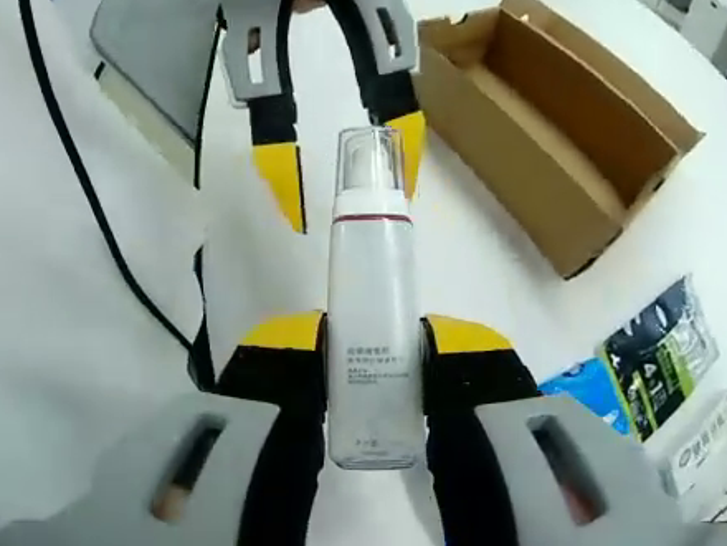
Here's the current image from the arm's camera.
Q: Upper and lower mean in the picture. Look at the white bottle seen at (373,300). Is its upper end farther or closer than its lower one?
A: Farther
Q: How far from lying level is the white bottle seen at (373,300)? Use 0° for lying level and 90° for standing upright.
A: 5 deg
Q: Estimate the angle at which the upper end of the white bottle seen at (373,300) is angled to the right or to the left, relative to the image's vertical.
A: Left by 1 deg
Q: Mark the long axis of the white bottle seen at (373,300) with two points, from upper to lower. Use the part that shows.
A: (371,126) and (374,470)
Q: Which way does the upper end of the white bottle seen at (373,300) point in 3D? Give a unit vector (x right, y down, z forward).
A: (0.00, -0.96, 0.28)
